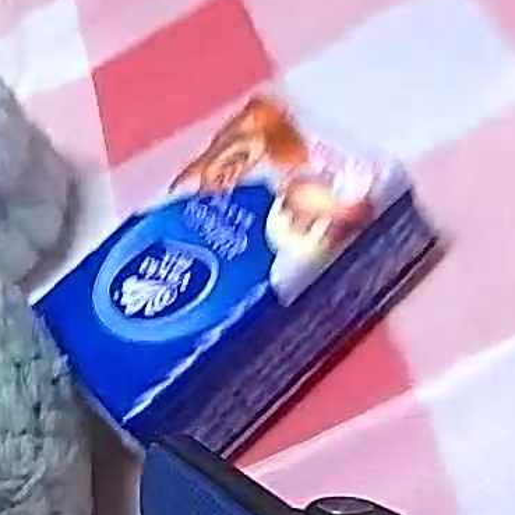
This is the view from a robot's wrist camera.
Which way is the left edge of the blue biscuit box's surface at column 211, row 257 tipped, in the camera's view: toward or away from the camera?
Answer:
Away.
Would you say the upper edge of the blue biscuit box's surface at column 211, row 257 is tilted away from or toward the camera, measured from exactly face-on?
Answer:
Away.
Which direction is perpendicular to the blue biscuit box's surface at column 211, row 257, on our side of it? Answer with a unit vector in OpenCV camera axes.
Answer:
(-0.30, -0.63, -0.72)
